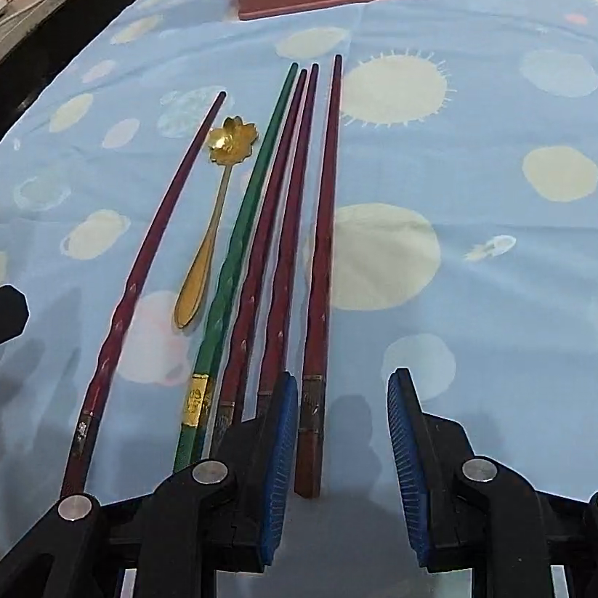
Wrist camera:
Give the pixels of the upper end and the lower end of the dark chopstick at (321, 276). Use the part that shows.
(338, 55) and (307, 498)

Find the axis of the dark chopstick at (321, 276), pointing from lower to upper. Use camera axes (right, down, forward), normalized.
x=0.08, y=-0.86, z=0.50

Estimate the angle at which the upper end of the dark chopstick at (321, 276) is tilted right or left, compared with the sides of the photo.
Right by 4 degrees

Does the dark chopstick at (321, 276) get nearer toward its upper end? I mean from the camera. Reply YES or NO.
NO

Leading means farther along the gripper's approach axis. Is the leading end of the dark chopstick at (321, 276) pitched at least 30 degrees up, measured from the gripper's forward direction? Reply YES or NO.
YES

